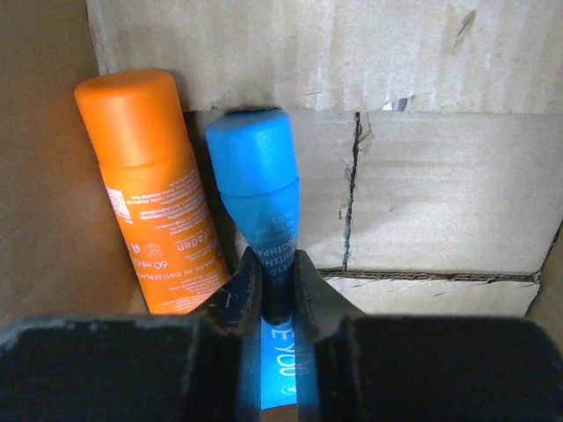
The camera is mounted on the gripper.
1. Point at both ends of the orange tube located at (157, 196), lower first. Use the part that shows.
(193, 309) and (117, 72)
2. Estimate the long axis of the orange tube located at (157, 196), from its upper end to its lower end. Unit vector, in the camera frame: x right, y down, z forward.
(0.12, 0.88, 0.45)
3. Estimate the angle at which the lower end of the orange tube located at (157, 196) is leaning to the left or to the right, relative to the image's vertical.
18 degrees right.
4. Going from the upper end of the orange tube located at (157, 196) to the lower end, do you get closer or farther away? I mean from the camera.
Farther away.
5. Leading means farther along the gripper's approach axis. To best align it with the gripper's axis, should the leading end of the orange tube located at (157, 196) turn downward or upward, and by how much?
Turn it 68 degrees down.
